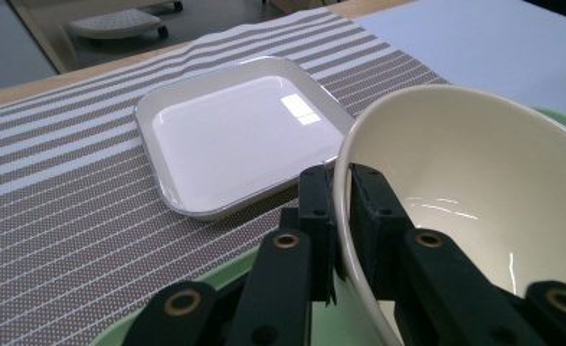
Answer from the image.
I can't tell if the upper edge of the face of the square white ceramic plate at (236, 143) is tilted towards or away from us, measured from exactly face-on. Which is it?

away from us

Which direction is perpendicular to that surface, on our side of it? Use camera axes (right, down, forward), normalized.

(-0.06, -0.65, -0.75)

